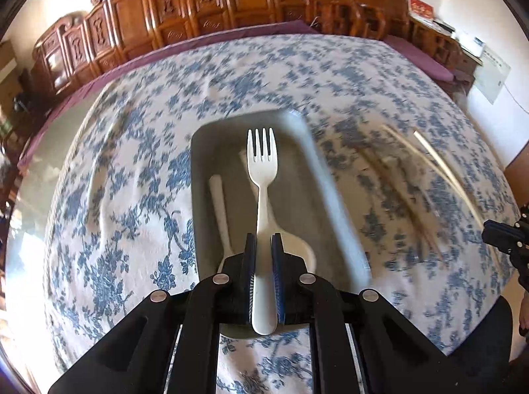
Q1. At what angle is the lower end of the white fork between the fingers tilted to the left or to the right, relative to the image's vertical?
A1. to the right by 1 degree

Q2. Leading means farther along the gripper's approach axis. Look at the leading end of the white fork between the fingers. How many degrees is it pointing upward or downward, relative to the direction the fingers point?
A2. upward by 35 degrees

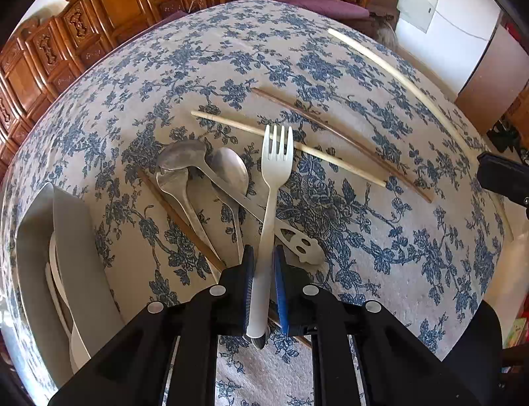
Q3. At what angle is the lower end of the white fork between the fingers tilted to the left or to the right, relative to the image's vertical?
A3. to the left by 7 degrees

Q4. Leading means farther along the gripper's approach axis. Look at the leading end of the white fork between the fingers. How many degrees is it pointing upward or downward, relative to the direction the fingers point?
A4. upward by 44 degrees

